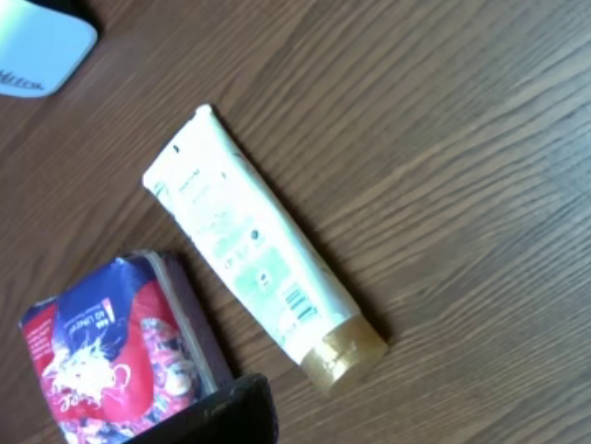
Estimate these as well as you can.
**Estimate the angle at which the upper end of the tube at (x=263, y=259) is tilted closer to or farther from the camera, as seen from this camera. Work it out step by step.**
Ends: upper (x=159, y=128); lower (x=359, y=378)
Axis, lower to upper (right, down, forward): [-0.54, -0.68, 0.49]
Result: Farther from the camera by 31°.

